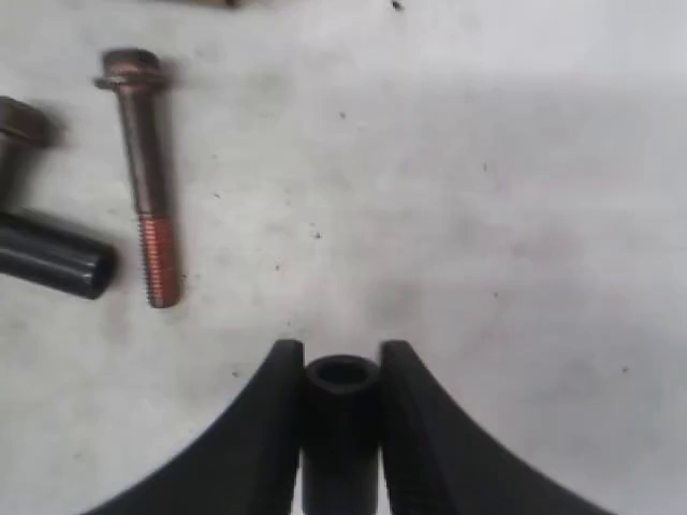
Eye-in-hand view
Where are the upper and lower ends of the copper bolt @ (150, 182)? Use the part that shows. (130, 48) and (168, 307)
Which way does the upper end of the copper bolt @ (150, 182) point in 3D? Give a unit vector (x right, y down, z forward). (-0.07, -0.97, -0.24)
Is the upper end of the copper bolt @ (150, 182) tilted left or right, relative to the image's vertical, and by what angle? left by 8°
